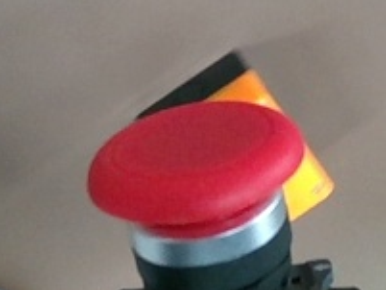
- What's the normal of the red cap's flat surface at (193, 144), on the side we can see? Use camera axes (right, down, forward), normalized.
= [-0.11, -0.85, -0.51]
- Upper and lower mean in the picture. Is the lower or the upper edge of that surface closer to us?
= the lower edge
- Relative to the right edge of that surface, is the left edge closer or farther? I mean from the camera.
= farther
